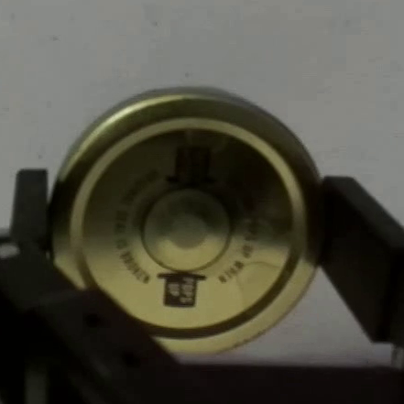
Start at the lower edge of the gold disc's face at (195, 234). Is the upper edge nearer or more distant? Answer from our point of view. Nearer.
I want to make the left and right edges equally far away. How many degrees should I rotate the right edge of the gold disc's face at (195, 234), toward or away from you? Turn it 10 degrees toward me.
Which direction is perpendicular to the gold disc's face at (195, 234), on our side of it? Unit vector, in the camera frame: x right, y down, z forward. (0.17, 0.36, -0.92)
